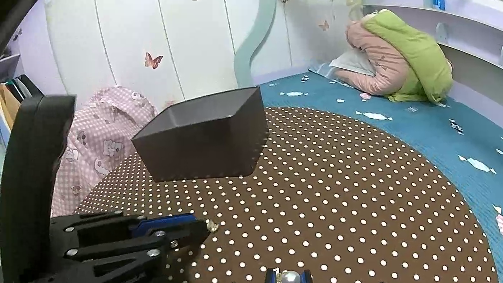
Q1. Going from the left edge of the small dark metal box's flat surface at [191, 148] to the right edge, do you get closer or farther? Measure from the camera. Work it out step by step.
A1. Normal (right, down, forward): [-0.27, 0.52, -0.81]
Result: Closer

